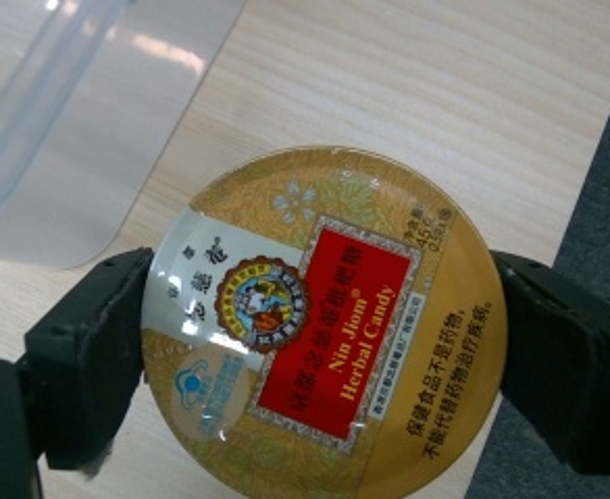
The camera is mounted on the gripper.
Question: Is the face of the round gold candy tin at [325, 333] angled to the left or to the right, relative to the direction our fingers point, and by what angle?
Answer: to the left by 3 deg

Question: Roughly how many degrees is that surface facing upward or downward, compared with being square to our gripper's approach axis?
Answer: upward by 20 deg

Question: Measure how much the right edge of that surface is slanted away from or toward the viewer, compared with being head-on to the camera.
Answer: away from the viewer by 4 deg

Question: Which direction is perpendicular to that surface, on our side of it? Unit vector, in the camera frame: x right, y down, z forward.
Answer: x=0.02, y=-0.03, z=-1.00

